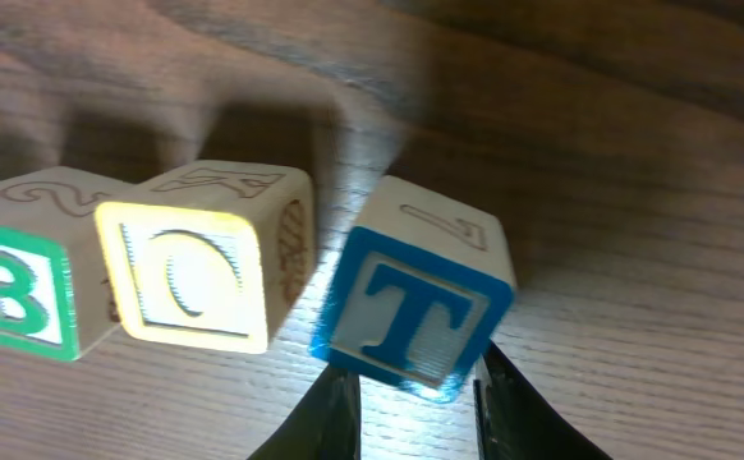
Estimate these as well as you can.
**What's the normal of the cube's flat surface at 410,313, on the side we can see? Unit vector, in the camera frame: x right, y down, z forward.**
[-0.14, 0.28, -0.95]

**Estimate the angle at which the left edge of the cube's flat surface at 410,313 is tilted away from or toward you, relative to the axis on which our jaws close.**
3 degrees away

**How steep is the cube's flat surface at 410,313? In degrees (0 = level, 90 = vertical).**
7 degrees

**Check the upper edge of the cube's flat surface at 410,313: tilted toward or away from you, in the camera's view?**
Toward

